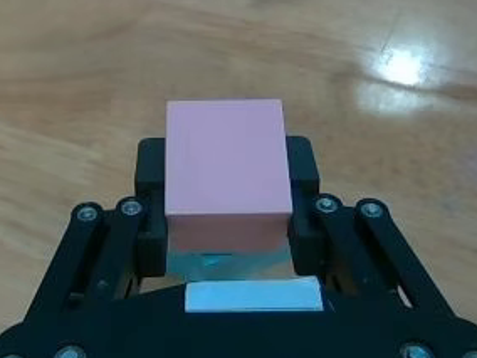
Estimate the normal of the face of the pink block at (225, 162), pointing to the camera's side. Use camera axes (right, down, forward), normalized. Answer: [0.01, -0.56, -0.83]
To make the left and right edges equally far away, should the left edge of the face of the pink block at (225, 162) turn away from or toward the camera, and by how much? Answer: turn it 1 degree toward the camera
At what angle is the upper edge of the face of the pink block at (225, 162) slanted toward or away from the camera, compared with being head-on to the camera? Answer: 35 degrees away
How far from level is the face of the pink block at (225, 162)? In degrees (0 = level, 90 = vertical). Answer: 14 degrees
